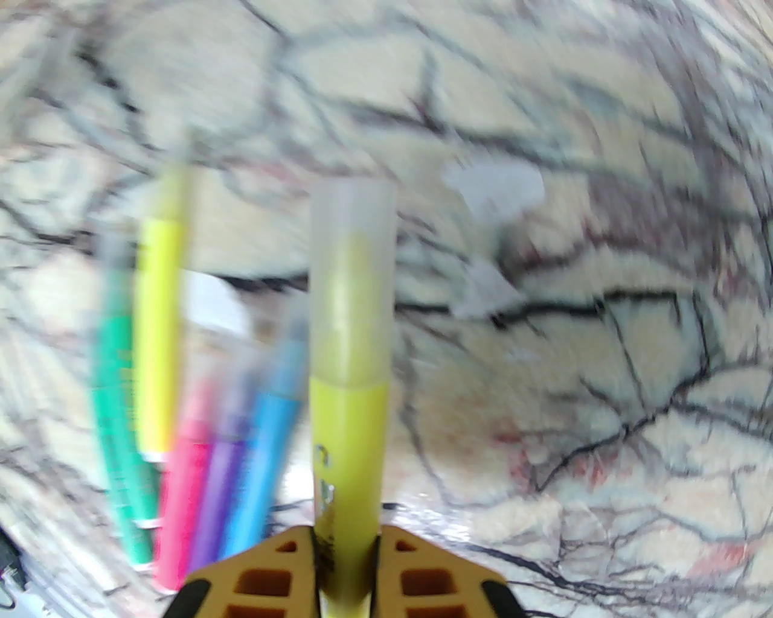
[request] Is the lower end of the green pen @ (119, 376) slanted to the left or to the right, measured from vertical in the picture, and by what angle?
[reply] To the right by 5°
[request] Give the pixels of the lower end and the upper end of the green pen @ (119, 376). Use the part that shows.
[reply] (146, 528) and (117, 220)
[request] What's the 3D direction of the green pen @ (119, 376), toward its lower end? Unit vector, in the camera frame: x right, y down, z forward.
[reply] (0.07, 1.00, -0.05)
